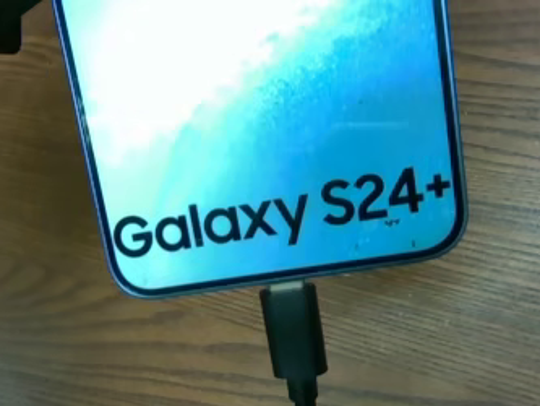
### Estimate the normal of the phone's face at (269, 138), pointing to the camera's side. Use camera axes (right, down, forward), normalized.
x=-0.11, y=0.04, z=-0.99

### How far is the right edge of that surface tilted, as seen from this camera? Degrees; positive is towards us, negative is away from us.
6

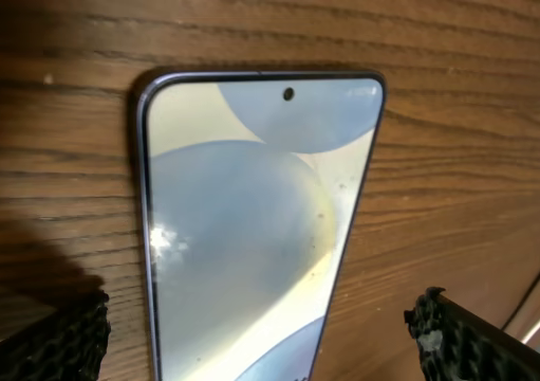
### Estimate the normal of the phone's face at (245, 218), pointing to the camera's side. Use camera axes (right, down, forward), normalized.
x=0.53, y=0.43, z=-0.73

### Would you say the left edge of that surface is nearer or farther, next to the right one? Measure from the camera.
Nearer

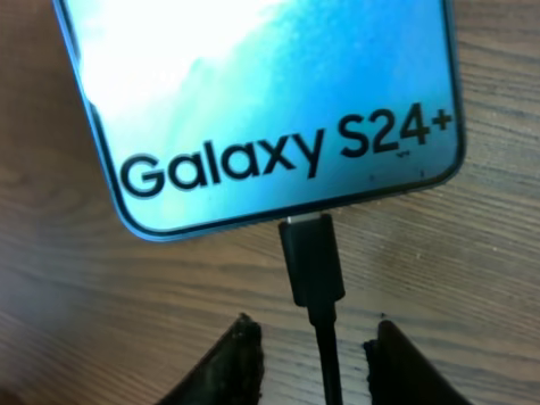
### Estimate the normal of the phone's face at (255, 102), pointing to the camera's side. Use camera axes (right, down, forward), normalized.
x=-0.04, y=0.17, z=-0.98

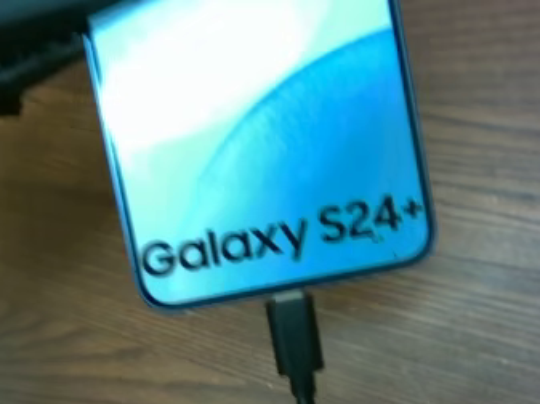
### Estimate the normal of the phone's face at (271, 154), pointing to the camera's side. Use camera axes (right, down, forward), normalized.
x=0.08, y=-0.06, z=-1.00

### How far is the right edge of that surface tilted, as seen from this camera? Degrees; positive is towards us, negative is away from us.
-4

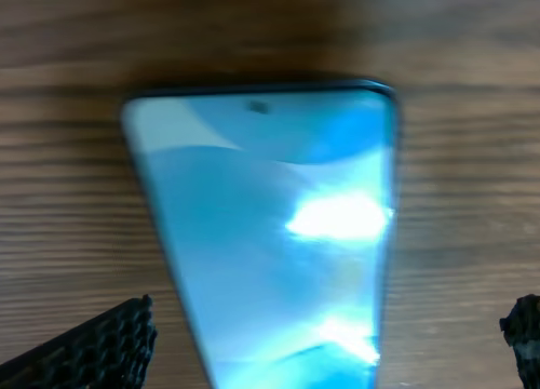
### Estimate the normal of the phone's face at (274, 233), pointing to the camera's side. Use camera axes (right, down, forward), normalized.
x=-0.10, y=0.51, z=-0.85

